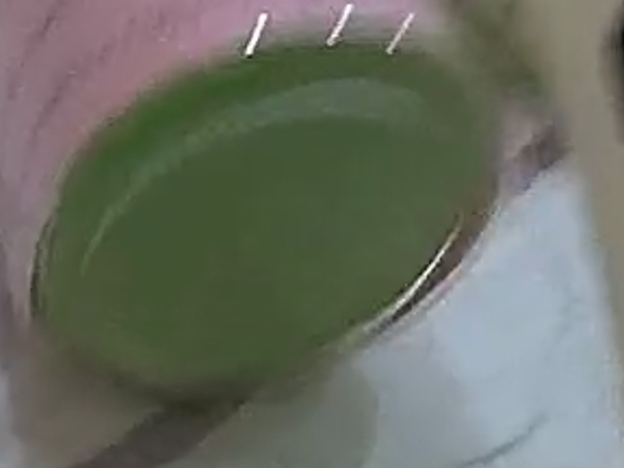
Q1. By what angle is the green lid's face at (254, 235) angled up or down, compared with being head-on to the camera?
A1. 47 degrees down

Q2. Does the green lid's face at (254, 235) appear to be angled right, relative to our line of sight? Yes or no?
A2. yes

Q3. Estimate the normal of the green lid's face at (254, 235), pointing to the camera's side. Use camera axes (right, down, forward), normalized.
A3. x=0.35, y=0.70, z=-0.63

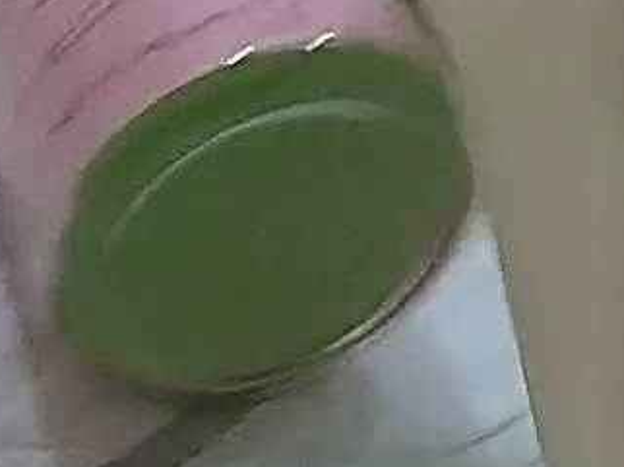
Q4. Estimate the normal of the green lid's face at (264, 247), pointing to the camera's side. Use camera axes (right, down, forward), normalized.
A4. x=0.38, y=0.66, z=-0.65

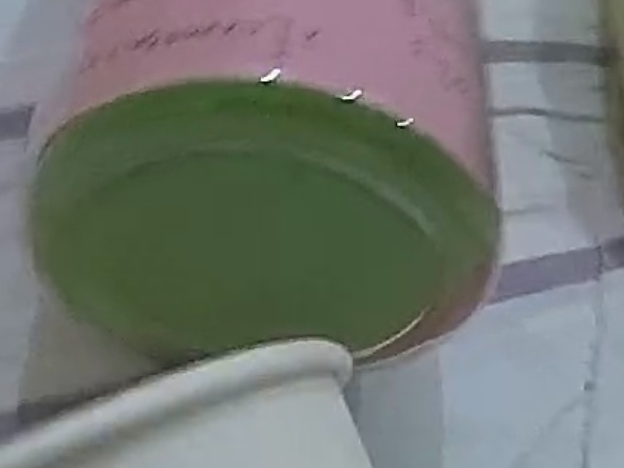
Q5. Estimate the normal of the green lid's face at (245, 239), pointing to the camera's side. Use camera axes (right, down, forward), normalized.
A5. x=-0.06, y=0.77, z=-0.63

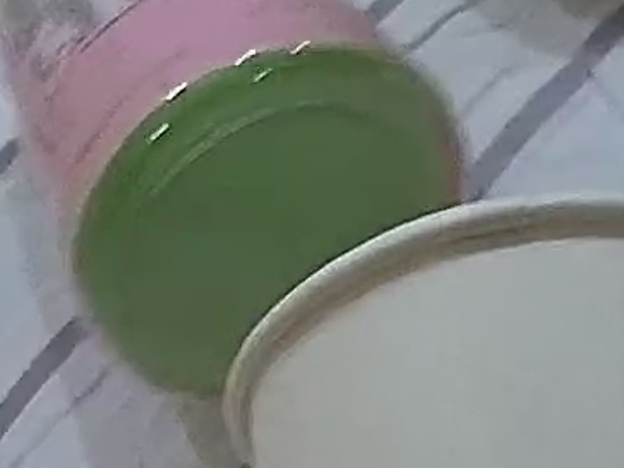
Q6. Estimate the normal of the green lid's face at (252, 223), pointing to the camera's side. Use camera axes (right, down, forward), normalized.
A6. x=0.35, y=0.53, z=-0.77

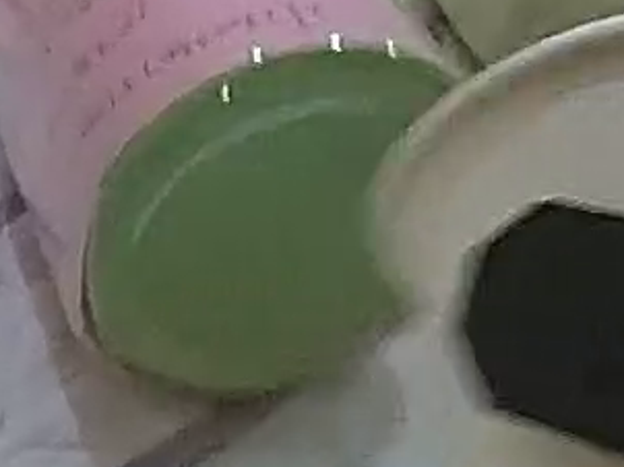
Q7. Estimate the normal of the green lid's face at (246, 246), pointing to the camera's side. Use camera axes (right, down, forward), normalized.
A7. x=0.36, y=0.62, z=-0.70

